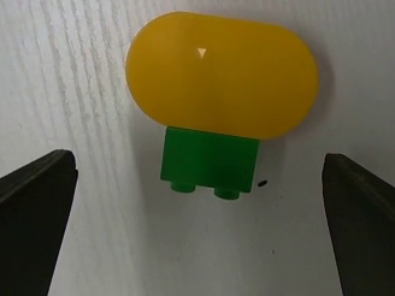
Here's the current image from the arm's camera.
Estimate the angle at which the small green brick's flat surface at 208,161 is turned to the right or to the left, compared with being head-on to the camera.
2° to the left.
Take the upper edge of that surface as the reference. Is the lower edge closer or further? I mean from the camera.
Further.
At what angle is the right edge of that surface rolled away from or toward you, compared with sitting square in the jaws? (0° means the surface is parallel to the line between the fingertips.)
1° toward me.
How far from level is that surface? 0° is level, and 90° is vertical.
4°.
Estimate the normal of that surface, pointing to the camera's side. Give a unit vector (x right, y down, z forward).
(-0.06, 0.30, -0.95)
